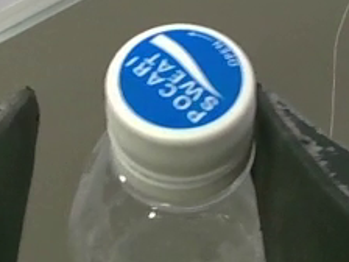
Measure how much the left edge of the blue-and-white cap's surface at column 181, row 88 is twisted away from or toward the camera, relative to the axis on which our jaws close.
away by 5°
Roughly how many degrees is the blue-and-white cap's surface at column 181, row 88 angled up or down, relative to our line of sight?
up by 32°
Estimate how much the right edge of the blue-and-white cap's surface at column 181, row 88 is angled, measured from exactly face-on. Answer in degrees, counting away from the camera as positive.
-3
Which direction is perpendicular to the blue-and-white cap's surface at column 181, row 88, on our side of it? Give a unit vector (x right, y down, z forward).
(-0.05, -0.47, -0.88)
